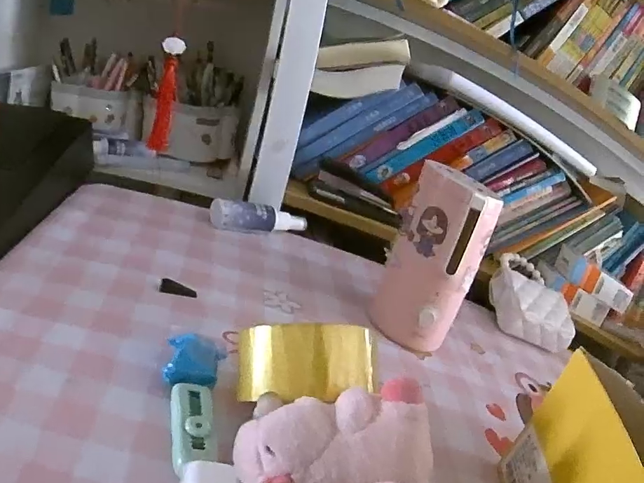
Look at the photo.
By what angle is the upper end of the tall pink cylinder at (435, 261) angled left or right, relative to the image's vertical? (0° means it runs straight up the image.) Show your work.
Ends: upper (467, 175); lower (398, 344)
Result: right by 22 degrees

